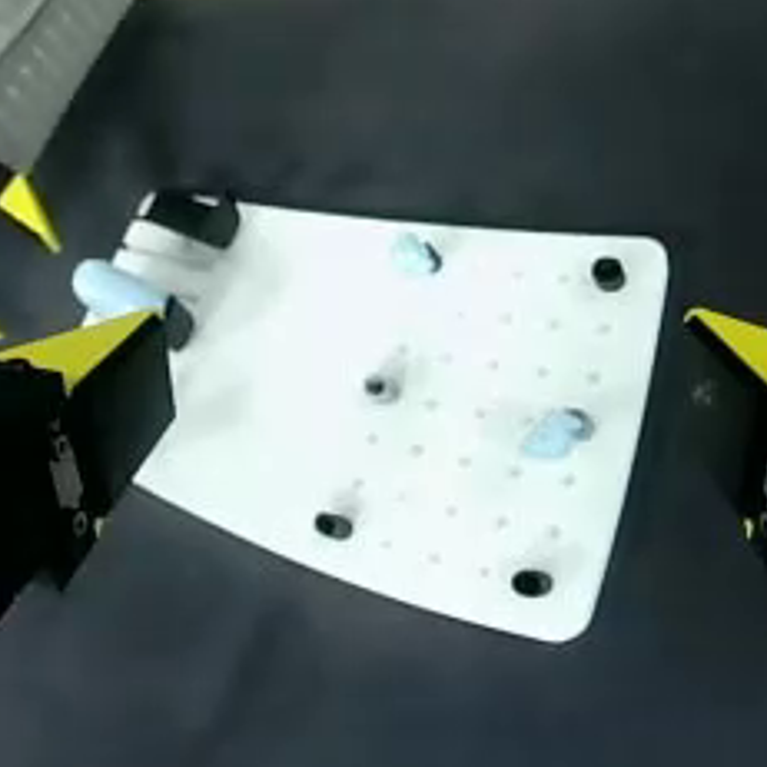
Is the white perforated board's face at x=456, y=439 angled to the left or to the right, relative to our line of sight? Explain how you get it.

Normal (right, down, forward): (-0.42, -0.29, -0.86)
Result: left

